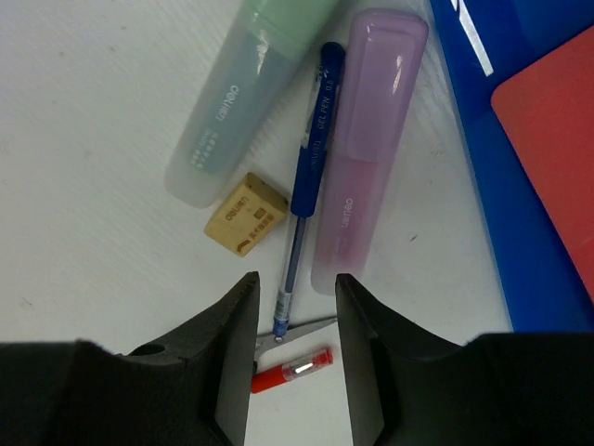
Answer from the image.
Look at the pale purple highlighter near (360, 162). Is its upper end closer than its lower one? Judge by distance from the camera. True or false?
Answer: true
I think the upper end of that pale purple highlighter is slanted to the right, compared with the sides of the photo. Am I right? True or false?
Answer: true
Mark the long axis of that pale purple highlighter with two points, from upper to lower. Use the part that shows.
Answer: (392, 10) and (331, 295)
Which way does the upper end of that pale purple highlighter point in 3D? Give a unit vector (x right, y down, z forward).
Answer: x=0.08, y=-0.77, z=-0.63
